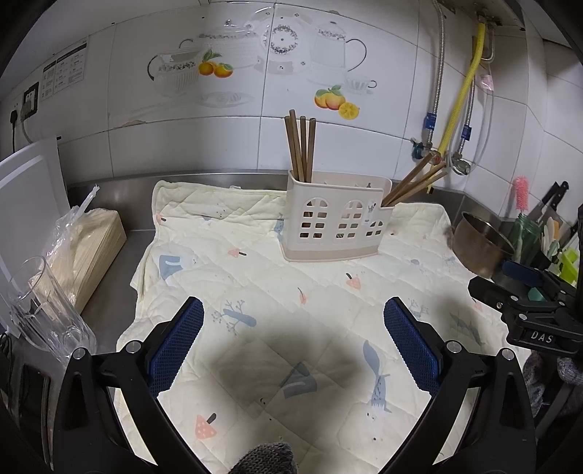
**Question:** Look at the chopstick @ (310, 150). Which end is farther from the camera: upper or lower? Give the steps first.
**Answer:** Ends: lower (308, 182); upper (312, 117)
Axis, upper to lower (right, down, forward): [0.00, 0.53, 0.85]
Result: The lower end.

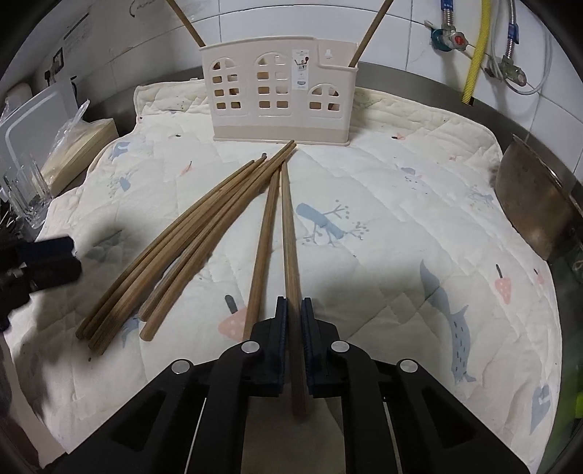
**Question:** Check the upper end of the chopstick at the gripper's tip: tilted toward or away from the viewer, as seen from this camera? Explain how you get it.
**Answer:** Ends: upper (284, 162); lower (300, 417)
Axis, lower to upper (right, down, forward): [-0.05, -0.74, 0.67]
Result: Away from the viewer.

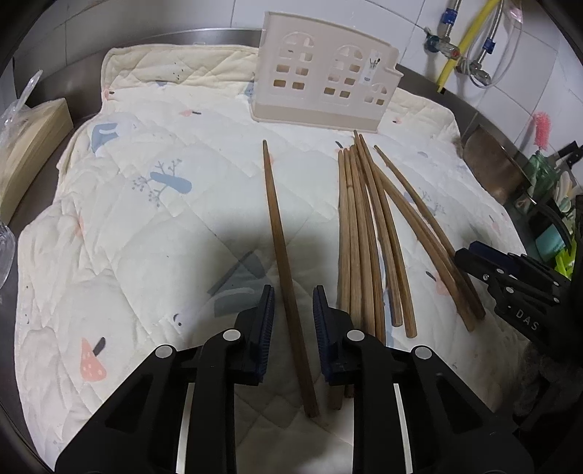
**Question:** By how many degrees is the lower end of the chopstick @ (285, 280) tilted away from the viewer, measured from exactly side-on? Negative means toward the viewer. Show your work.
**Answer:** Ends: lower (312, 417); upper (263, 140)
Axis, upper to lower (right, down, forward): [0.17, 0.82, -0.55]
Result: -35

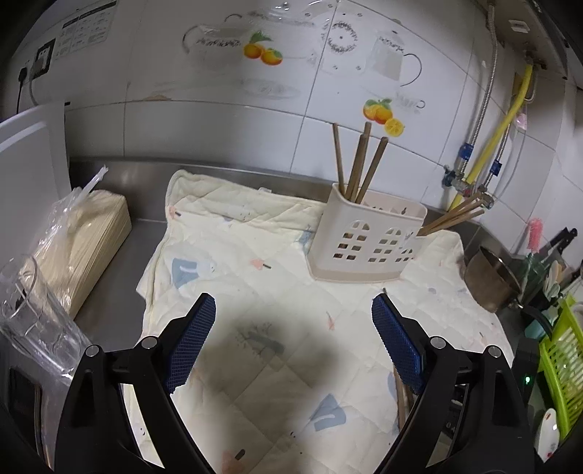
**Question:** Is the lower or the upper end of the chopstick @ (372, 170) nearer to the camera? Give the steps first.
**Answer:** Ends: upper (385, 137); lower (357, 203)
Axis, lower to upper (right, down, forward): [0.12, -0.59, -0.80]
Result: The upper end.

